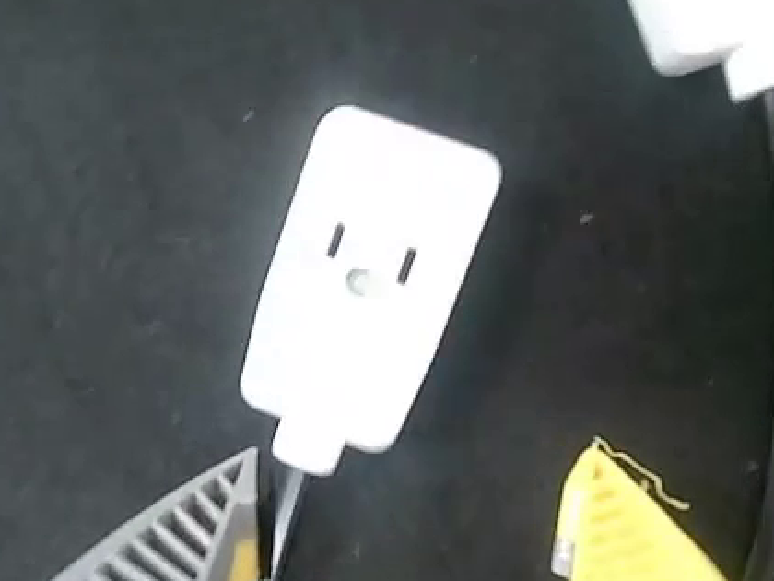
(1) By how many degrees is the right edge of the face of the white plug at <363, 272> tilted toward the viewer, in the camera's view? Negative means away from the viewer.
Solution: 7
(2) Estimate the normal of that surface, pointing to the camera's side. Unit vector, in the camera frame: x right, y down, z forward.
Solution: [-0.09, 0.01, -1.00]
